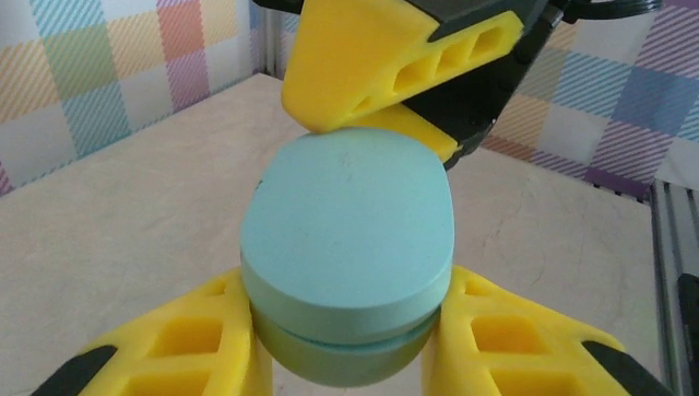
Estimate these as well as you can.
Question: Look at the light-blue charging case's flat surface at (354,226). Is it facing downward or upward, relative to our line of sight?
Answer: up

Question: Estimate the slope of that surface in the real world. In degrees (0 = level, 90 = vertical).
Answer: 4°

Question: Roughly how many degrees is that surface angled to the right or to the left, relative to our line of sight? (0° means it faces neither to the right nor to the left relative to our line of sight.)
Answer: right by 3°

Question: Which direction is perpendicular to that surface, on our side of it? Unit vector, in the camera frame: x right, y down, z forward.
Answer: x=0.03, y=-0.73, z=-0.68

